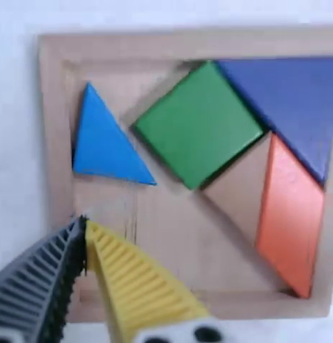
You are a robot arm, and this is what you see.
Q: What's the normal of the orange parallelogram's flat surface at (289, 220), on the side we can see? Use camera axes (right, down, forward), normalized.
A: (0.20, 0.28, -0.94)
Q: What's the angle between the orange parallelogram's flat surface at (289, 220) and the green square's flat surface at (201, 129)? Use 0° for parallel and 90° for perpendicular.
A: 3°
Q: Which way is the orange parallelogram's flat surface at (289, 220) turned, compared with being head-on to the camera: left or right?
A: Right
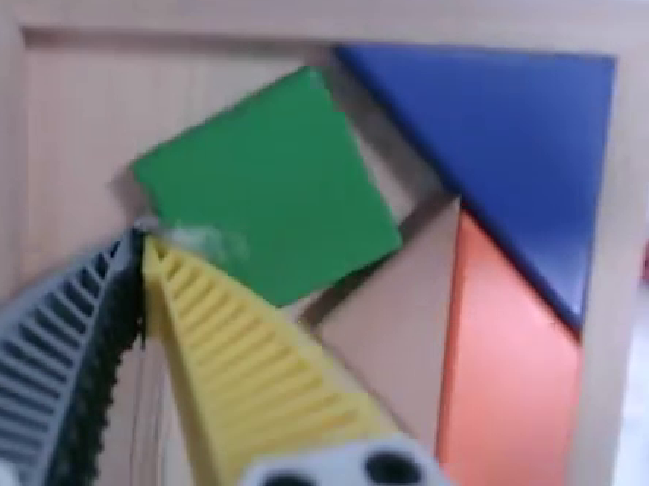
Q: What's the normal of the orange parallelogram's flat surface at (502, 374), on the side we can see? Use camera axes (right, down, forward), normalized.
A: (0.26, 0.26, -0.93)
